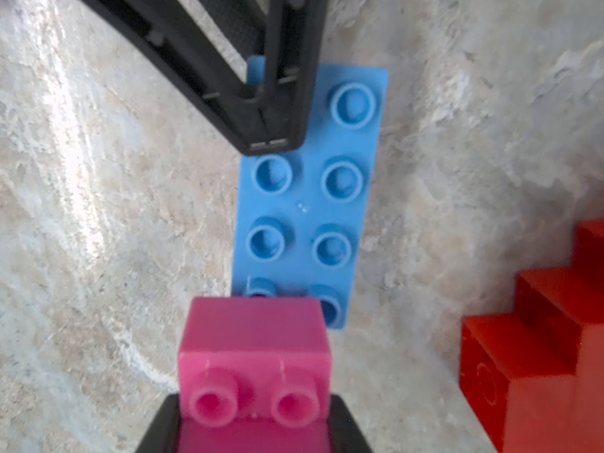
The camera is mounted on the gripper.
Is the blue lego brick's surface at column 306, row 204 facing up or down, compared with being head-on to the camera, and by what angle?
Down by 20°
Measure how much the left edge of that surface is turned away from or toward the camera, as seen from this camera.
Toward the camera by 6°
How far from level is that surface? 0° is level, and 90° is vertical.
0°
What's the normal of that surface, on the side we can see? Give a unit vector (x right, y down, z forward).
[0.08, 0.38, -0.92]
